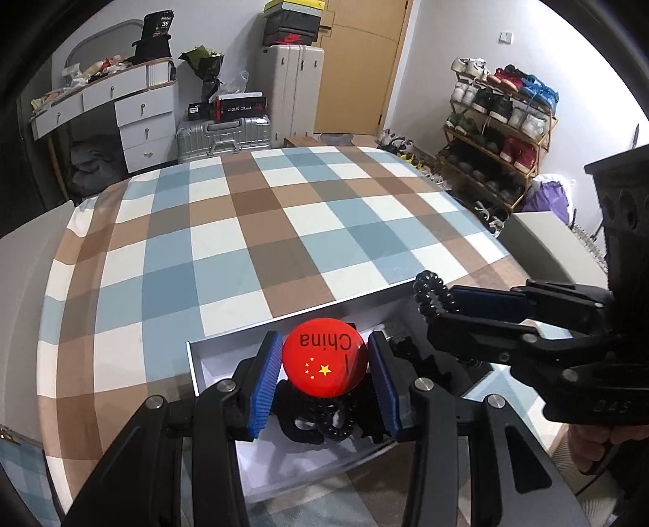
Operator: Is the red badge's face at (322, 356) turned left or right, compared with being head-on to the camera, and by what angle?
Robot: left by 1°
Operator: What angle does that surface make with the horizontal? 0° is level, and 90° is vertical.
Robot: 9°
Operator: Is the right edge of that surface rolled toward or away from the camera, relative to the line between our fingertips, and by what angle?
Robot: toward by 2°
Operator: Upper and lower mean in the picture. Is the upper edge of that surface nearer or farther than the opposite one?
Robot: farther
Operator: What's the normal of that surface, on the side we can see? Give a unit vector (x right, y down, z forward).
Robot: x=-0.02, y=-0.66, z=-0.75
